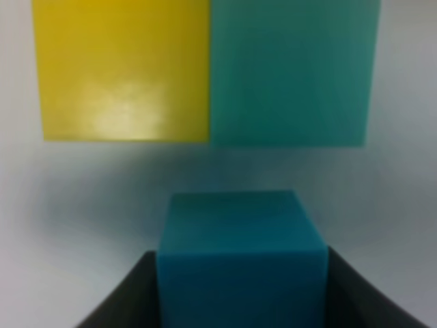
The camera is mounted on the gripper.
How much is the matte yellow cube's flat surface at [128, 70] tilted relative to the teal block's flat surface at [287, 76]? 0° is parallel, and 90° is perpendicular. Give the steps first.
Normal (right, down, forward): (0.06, 0.21, -0.98)
Other normal: (0.06, 0.23, -0.97)
Result: 1 degree

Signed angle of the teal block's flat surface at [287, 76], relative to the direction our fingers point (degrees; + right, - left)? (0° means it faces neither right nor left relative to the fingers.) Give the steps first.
Normal (right, down, forward): (0.06, 0.23, -0.97)
Fingers: (-0.03, -0.38, 0.92)
Result: 2

